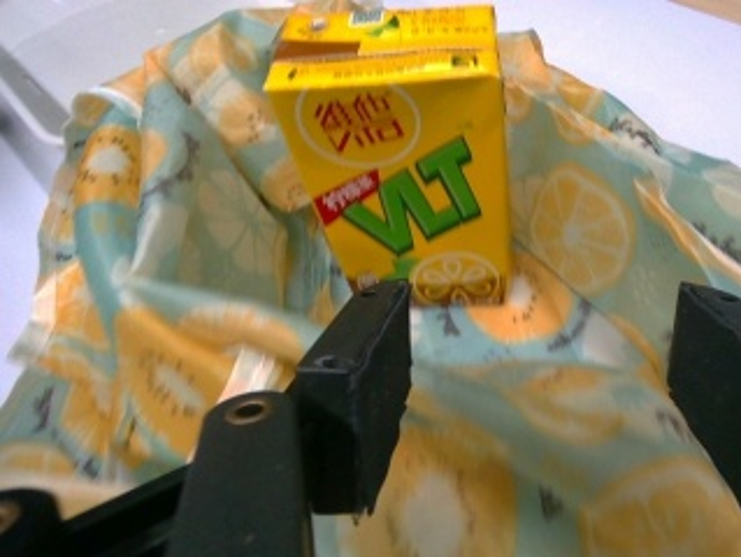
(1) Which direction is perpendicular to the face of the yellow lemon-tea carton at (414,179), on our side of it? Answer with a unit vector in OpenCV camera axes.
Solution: x=-0.10, y=0.78, z=-0.62
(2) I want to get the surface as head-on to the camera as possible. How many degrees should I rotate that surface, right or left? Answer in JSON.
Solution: {"turn": "right", "degrees": 4}
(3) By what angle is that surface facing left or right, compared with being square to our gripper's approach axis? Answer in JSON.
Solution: {"direction": "right", "degrees": 3}
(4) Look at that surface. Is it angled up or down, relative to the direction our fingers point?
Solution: down
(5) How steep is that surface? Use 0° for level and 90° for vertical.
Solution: 89°
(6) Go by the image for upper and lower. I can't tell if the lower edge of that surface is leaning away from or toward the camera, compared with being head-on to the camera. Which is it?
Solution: away
